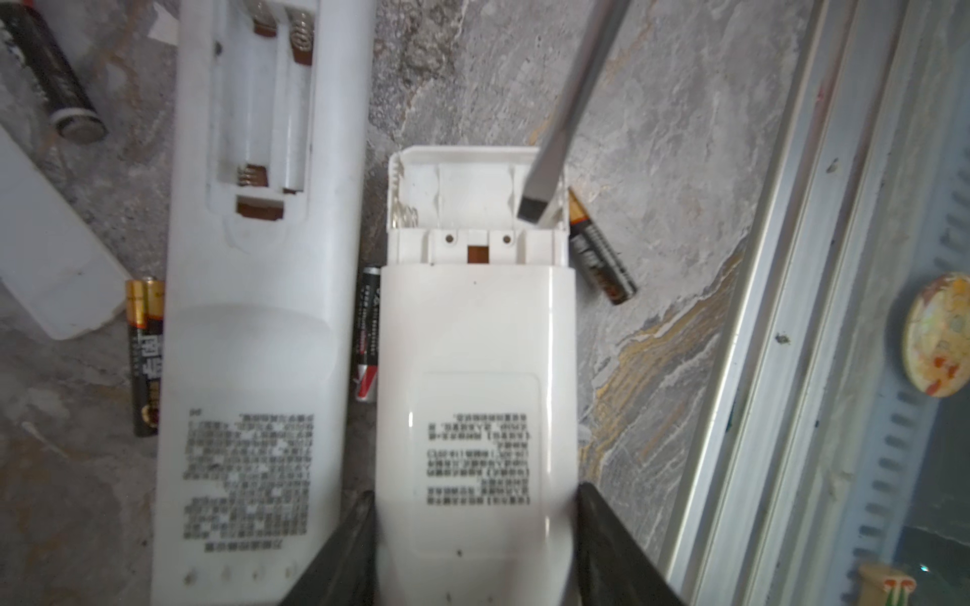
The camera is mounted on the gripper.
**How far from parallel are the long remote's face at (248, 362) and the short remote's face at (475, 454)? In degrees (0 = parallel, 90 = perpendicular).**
14 degrees

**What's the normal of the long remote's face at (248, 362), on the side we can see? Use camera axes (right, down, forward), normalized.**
(0.23, 0.05, -0.97)

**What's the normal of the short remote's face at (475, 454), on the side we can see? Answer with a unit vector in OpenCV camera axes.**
(0.03, -0.10, -0.99)

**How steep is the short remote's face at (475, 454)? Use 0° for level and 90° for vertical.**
14 degrees

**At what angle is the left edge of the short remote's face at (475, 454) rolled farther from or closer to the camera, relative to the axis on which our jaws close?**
1 degree farther

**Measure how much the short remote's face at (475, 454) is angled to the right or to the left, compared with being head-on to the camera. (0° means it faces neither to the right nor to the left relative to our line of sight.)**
0 degrees

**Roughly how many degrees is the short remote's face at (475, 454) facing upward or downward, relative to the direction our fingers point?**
31 degrees up

